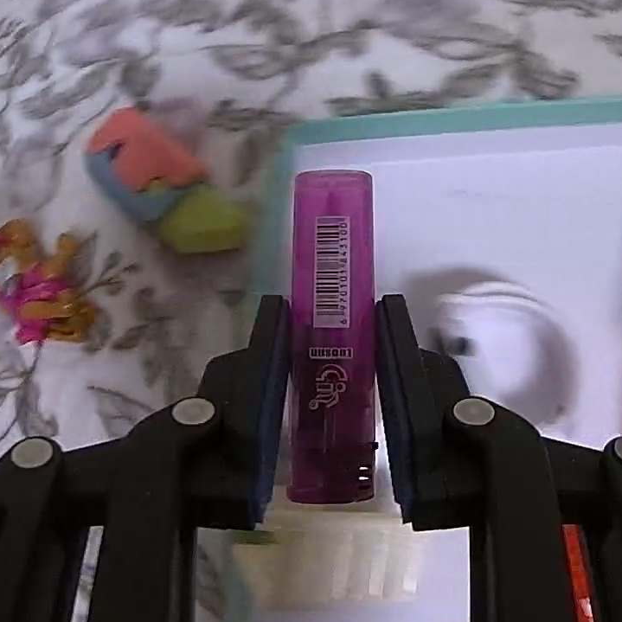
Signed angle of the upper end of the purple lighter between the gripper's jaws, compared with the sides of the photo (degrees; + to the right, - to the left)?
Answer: 1
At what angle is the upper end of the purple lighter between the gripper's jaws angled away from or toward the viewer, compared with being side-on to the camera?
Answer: 2° away
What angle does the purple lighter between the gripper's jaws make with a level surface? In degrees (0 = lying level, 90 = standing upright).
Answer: 9°
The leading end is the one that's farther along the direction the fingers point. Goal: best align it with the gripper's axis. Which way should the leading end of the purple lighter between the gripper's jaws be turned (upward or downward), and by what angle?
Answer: turn it 56° down
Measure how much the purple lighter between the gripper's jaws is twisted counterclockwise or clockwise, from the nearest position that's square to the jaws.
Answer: 1° CW
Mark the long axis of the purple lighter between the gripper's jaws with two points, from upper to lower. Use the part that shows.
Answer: 336,169 and 331,504
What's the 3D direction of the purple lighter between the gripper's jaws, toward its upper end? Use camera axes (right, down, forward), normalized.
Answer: x=0.02, y=-1.00, z=0.08
